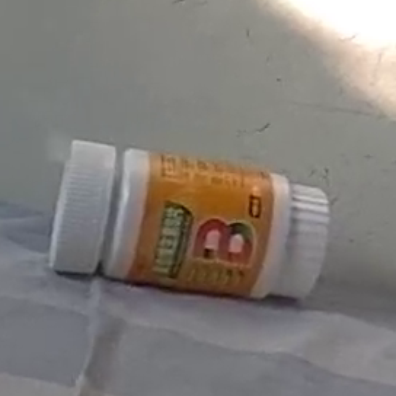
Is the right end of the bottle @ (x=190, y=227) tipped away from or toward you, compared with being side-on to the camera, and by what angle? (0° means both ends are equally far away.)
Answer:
9 degrees away from me
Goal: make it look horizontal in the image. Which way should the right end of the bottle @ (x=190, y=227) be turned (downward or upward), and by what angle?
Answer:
Turn it 9 degrees upward
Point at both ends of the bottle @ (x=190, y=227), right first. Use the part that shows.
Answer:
(x=325, y=250) and (x=56, y=207)
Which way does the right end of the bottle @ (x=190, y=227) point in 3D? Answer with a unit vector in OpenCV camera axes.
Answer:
(0.97, 0.17, 0.16)
